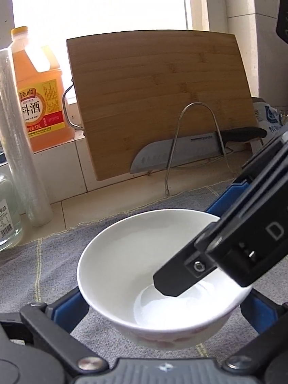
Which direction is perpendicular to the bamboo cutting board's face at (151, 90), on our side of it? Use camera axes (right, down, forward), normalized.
(0.34, 0.08, -0.94)
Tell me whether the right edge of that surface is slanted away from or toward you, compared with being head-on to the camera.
away
